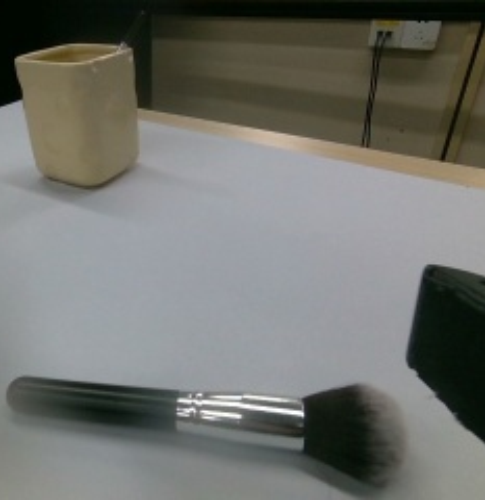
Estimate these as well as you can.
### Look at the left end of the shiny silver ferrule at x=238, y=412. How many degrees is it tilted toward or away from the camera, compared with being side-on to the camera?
away by 1 degree

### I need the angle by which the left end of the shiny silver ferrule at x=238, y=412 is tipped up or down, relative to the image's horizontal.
up by 6 degrees

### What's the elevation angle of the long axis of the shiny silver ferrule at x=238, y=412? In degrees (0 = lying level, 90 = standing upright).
2 degrees

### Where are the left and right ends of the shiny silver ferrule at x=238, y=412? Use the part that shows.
x=177, y=405 and x=303, y=418

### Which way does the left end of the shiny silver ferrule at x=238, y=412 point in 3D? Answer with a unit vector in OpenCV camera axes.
x=-1.00, y=-0.03, z=0.02

